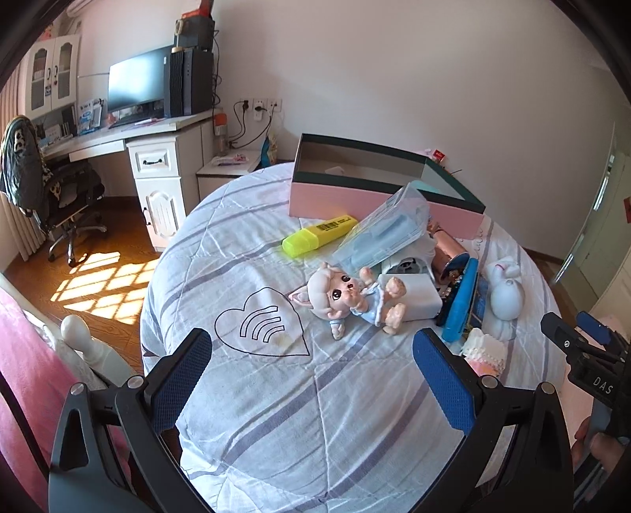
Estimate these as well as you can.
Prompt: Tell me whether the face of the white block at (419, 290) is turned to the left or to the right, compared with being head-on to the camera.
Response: to the right

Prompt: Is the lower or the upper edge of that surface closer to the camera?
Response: the lower edge

